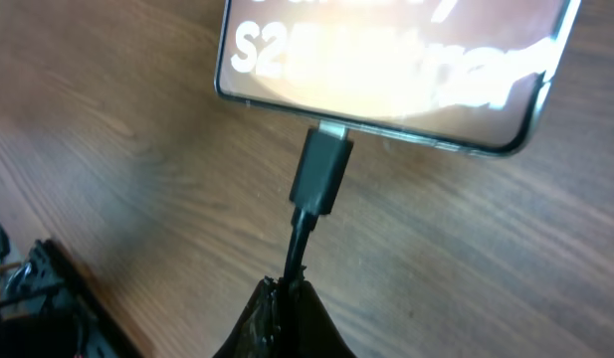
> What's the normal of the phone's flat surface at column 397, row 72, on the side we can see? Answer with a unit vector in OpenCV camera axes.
x=-0.44, y=0.09, z=-0.90
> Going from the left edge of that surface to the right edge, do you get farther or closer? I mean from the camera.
closer
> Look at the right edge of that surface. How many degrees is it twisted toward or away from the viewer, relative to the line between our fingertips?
toward by 28 degrees
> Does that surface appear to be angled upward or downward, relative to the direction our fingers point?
up
